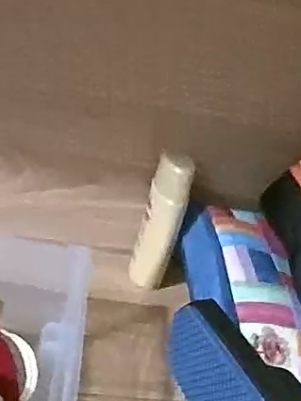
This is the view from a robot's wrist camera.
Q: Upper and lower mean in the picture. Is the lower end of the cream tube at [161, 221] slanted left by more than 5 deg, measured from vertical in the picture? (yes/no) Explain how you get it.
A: Ends: lower [140, 287]; upper [180, 154]
Result: yes
